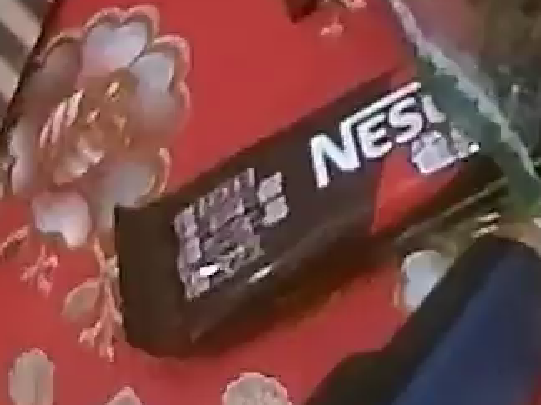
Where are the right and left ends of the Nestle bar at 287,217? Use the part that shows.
466,117 and 114,318
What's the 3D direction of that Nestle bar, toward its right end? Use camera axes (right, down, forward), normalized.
x=0.79, y=-0.44, z=-0.42
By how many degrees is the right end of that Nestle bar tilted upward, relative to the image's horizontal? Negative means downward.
30
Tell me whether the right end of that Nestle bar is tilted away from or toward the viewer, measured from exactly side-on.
Toward
